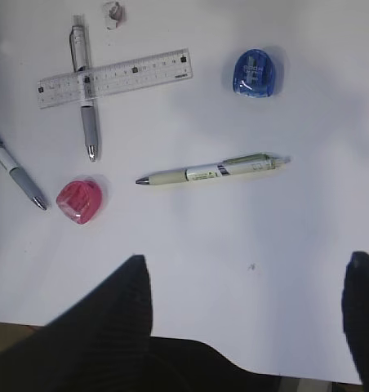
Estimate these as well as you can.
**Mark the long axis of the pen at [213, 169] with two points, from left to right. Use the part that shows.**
[136, 183] and [289, 157]

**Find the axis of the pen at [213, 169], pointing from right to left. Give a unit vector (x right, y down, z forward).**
x=-0.92, y=0.14, z=0.38

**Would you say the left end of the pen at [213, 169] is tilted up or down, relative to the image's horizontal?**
Down.

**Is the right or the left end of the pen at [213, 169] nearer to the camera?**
The right end.

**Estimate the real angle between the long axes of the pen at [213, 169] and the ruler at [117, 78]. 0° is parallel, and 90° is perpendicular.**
2°.

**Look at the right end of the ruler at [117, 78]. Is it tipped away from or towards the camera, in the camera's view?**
Towards the camera.

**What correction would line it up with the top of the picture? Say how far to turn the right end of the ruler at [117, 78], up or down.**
Turn it down by 13°.

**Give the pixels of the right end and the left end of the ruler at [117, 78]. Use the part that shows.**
[190, 61] and [36, 96]

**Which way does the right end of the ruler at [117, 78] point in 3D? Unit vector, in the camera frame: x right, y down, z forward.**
x=0.93, y=-0.15, z=-0.34

